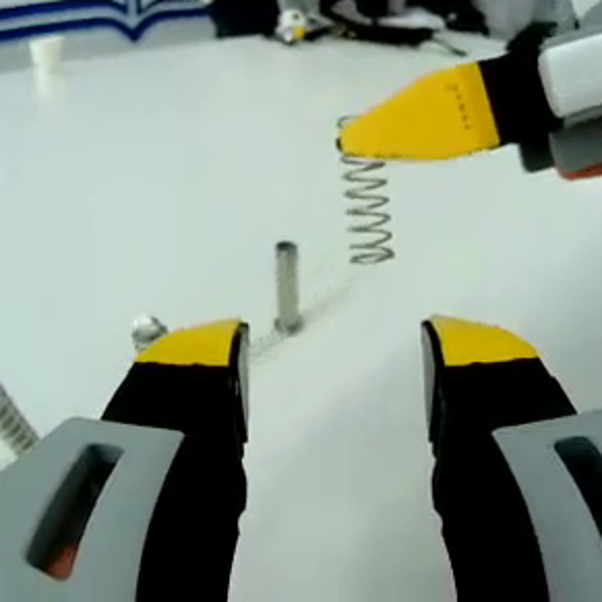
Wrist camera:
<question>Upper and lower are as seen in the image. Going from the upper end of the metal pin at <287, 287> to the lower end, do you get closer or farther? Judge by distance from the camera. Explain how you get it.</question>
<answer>Ends: lower <289, 334>; upper <287, 241>
Axis, upper to lower (right, down, forward): [0.00, 0.74, 0.67]
Result: Farther.</answer>
